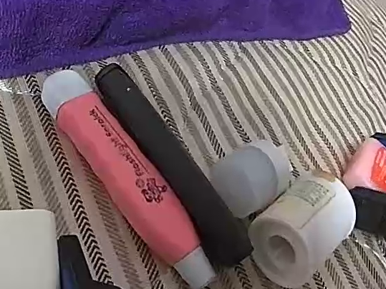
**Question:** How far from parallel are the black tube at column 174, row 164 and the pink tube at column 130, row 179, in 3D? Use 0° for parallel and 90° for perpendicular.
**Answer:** 2 deg

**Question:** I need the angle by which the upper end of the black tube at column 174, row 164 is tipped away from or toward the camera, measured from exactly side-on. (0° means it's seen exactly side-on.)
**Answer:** Away from the camera by 11 deg

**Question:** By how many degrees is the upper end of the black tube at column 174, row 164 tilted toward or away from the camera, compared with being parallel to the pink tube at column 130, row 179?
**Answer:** Toward the camera by 1 deg

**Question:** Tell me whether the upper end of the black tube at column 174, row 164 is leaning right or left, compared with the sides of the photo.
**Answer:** Left

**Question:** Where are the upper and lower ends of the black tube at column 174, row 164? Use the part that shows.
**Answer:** column 101, row 69 and column 241, row 261

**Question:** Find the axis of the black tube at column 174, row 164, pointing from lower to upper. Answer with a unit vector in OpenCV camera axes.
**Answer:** [-0.61, -0.77, 0.19]

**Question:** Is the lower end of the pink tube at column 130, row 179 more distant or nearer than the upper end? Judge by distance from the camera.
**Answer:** Nearer

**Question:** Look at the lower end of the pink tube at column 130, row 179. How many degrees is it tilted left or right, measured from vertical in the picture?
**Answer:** Right by 36 deg

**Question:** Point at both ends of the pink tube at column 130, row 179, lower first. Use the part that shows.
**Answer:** column 204, row 286 and column 52, row 73

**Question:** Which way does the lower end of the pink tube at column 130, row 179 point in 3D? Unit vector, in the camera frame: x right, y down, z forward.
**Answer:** [0.62, 0.76, -0.20]

